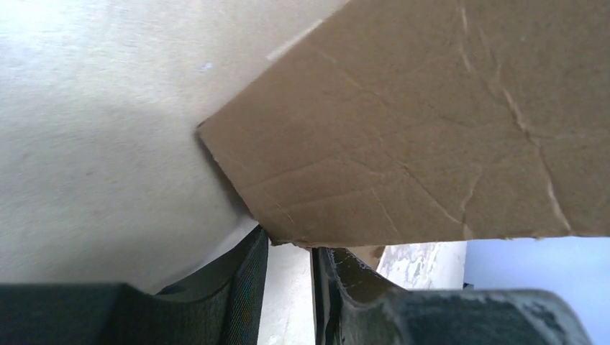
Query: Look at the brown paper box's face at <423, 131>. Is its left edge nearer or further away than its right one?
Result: further away
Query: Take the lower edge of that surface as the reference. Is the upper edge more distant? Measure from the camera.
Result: no
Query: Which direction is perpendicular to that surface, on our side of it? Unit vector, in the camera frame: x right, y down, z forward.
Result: x=-0.58, y=0.53, z=-0.62
